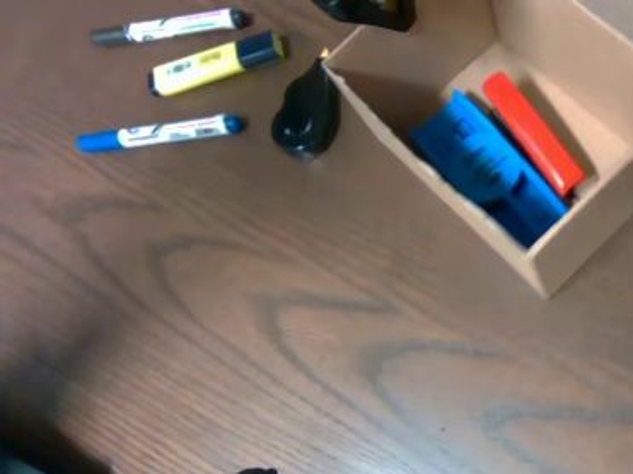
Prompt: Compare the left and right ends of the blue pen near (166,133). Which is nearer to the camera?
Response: Right

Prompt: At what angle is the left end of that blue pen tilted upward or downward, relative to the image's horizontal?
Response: 8 degrees down

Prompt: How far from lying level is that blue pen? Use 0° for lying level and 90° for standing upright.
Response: 1 degree

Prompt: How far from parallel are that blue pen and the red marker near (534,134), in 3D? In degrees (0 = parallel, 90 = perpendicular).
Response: 60 degrees

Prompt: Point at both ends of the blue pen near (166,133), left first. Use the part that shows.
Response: (76,145) and (245,122)

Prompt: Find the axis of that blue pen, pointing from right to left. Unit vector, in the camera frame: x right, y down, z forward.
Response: (-0.89, 0.12, 0.44)

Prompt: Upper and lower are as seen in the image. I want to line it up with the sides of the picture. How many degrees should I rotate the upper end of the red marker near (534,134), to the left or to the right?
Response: Turn it 37 degrees right

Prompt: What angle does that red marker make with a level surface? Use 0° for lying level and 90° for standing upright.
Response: 0 degrees

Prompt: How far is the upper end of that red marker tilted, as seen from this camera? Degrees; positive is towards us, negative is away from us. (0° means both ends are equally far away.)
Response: -29

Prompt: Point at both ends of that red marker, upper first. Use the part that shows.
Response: (490,77) and (575,188)

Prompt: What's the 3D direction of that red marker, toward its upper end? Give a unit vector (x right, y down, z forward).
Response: (-0.40, -0.75, 0.52)

